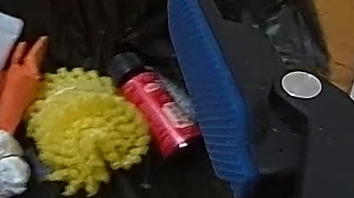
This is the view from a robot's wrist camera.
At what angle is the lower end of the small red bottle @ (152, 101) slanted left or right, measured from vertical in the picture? 36° right.
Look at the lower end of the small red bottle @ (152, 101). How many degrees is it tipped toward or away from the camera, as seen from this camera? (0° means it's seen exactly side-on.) 30° toward.
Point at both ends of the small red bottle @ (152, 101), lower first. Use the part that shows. (187, 148) and (118, 54)
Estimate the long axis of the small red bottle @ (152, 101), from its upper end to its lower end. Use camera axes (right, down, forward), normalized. (0.53, 0.70, -0.47)
